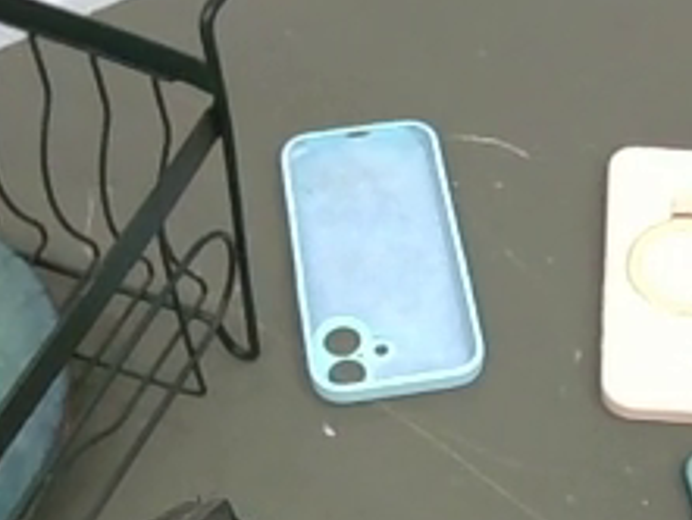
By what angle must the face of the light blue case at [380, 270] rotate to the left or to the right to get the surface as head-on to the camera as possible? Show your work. Normal (right, down, forward): (-0.10, -0.61, -0.78)
Result: Turn it right by 6°
